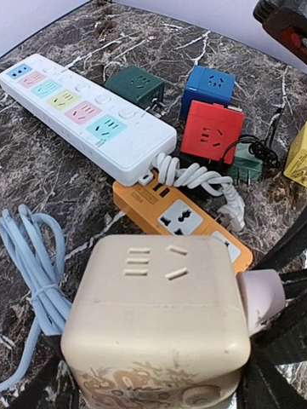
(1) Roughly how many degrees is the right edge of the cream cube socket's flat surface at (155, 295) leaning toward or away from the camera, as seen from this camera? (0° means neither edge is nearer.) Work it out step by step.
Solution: Normal (right, down, forward): [-0.02, -0.87, -0.49]
Result: 1° toward
